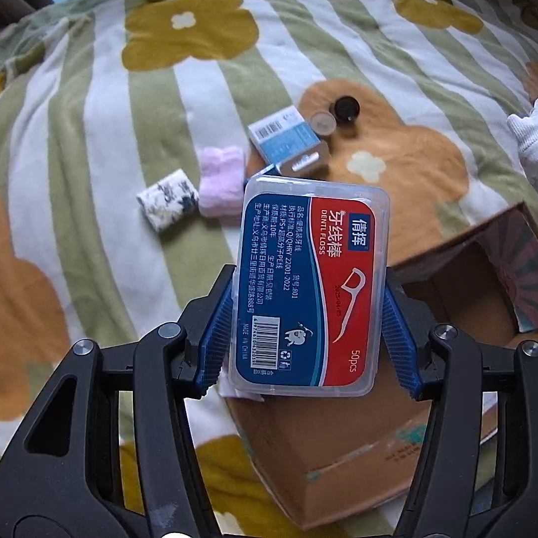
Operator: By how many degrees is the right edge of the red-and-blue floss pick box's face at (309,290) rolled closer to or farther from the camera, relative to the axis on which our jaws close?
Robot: Farther by 3°
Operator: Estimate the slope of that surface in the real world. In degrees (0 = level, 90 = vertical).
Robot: 14°
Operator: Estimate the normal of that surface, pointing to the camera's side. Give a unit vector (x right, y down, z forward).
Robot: x=-0.06, y=0.04, z=-1.00
